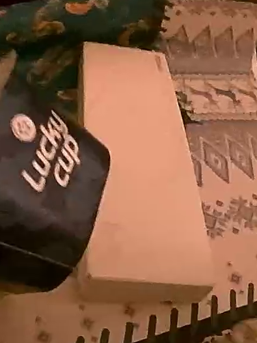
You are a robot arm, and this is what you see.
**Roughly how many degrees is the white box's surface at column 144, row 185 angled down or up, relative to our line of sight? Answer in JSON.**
{"direction": "up", "degrees": 38}

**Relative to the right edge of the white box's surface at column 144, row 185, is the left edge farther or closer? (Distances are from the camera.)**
Closer.

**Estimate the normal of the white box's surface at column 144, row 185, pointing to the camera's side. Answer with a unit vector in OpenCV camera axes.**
[0.23, -0.62, -0.75]

